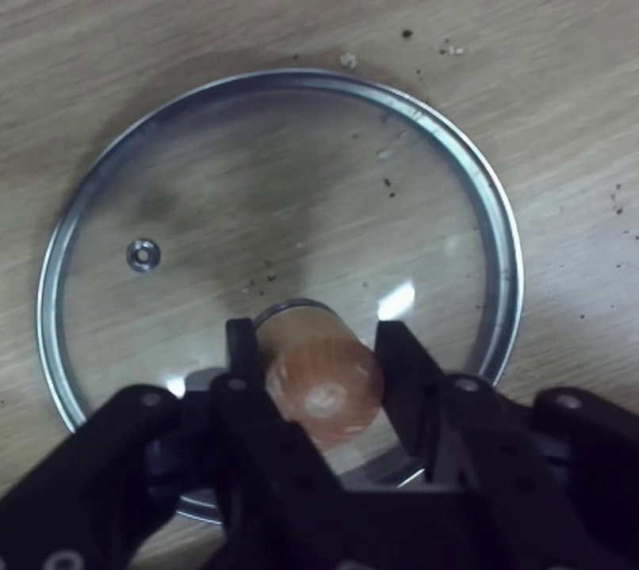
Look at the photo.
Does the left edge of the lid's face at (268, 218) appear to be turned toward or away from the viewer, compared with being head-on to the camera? toward
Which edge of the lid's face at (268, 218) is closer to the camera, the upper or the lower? upper
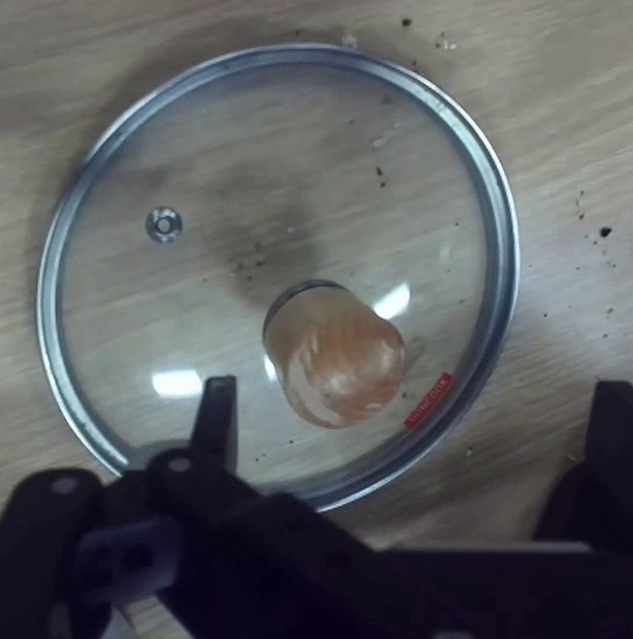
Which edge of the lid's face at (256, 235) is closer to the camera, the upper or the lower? upper
